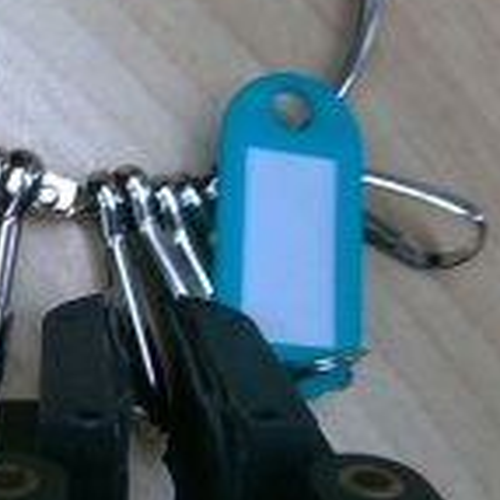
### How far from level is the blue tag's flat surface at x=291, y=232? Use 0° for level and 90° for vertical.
2 deg

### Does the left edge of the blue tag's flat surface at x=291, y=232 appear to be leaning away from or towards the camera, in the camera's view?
towards the camera

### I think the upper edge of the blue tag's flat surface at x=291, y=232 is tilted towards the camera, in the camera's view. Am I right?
no

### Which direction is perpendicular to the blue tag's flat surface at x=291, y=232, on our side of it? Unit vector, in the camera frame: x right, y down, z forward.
x=0.31, y=-0.17, z=-0.93

